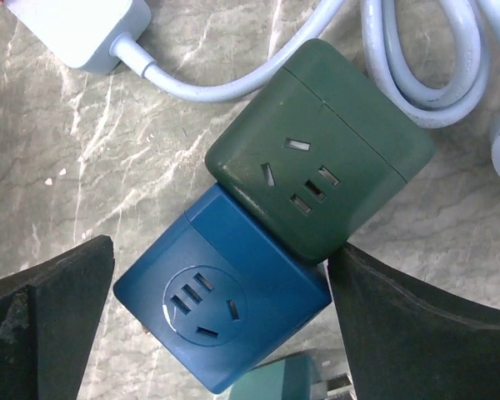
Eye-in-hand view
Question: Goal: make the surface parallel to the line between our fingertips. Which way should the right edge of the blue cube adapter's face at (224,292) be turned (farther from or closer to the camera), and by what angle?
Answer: turn it 8° farther from the camera

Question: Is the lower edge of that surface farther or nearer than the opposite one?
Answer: farther

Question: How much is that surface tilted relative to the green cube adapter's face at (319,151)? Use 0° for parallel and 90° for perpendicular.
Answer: 0°

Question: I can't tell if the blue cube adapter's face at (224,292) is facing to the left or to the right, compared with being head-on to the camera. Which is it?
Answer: to the left

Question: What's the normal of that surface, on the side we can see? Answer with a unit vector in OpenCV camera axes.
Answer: (-0.09, 0.16, -0.98)

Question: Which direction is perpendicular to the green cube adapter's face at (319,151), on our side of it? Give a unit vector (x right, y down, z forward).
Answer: (-0.09, 0.15, -0.98)

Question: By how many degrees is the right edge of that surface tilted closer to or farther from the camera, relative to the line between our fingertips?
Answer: 8° closer to the camera

